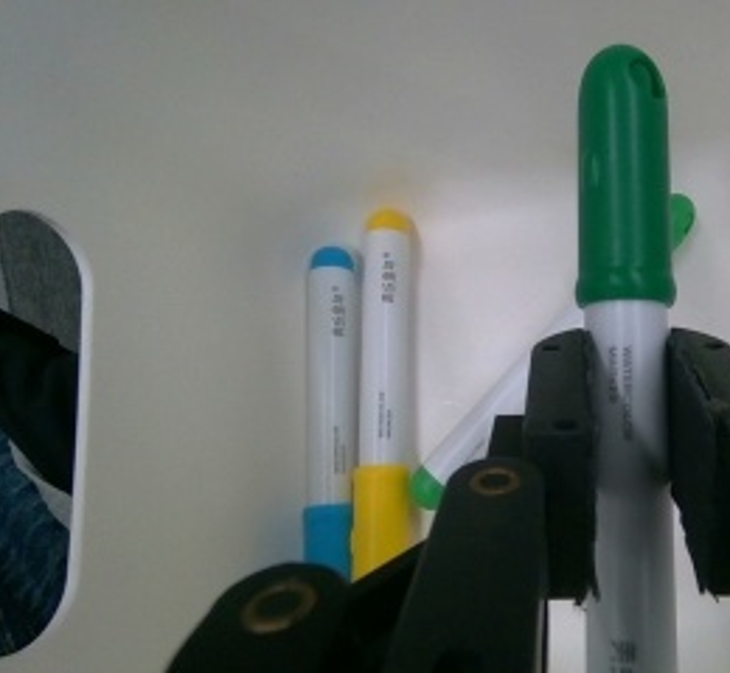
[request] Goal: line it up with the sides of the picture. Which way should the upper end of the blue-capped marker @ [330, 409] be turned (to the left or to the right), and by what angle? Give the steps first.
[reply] Ends: upper [333, 248]; lower [329, 578]
Result: turn it to the left by 1°
